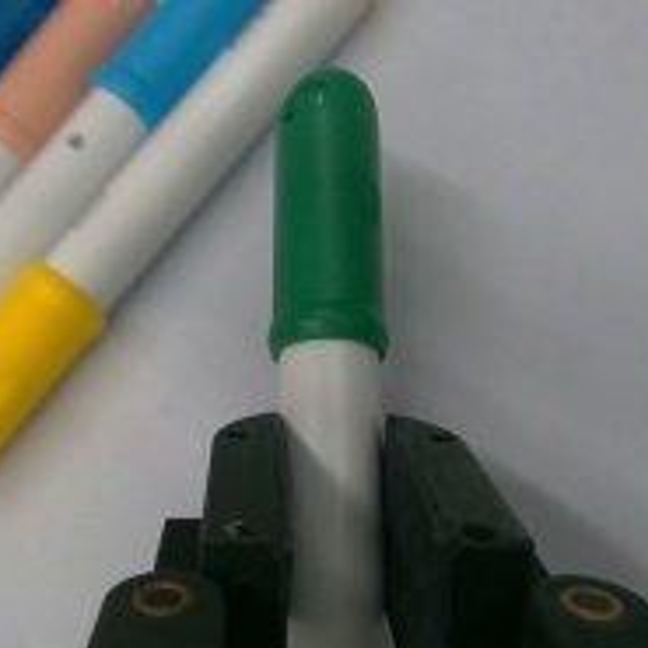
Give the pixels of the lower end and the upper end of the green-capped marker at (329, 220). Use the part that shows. (324, 356) and (335, 71)
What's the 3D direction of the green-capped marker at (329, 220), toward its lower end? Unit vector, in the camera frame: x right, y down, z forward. (-0.03, 0.92, -0.40)
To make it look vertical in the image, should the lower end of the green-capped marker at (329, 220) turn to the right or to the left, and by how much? Turn it 2 degrees right.
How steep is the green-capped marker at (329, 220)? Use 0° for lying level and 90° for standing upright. 0 degrees.
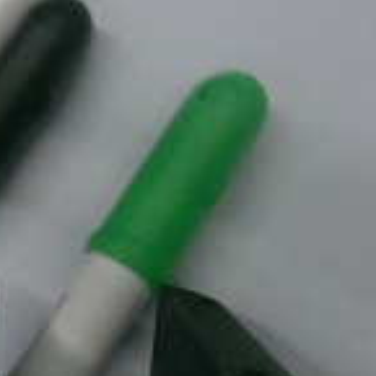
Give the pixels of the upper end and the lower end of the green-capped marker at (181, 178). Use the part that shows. (247, 74) and (122, 272)
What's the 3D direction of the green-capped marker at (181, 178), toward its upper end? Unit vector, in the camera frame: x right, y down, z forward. (0.48, -0.80, 0.36)
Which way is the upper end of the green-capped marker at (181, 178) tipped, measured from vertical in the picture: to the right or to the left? Right.
